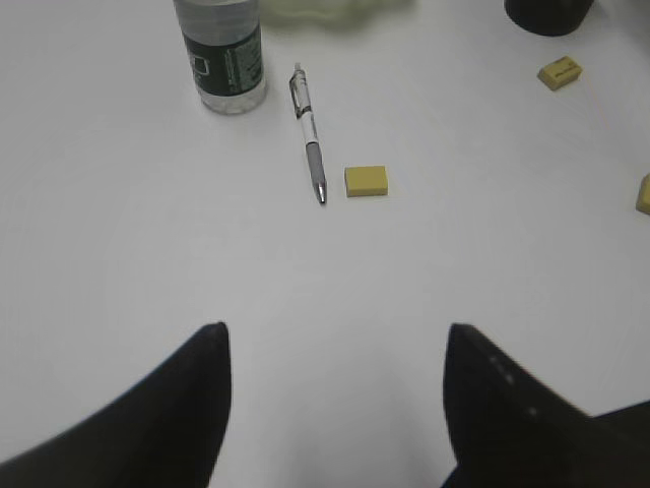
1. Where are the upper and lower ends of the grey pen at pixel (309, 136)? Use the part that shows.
(294, 64) and (324, 204)
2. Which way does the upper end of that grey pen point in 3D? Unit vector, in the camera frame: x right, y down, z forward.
x=-0.18, y=-0.87, z=0.46
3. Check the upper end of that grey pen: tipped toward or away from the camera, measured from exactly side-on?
away
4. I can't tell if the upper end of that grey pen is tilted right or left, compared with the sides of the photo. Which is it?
left
